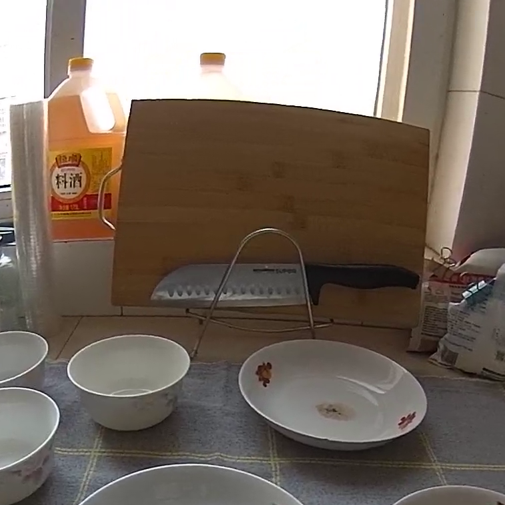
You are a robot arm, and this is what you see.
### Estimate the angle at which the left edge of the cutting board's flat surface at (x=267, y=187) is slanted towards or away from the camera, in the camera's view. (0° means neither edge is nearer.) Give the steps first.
Normal (right, down, forward): x=0.04, y=-0.11, z=-0.99
Result: 4° towards

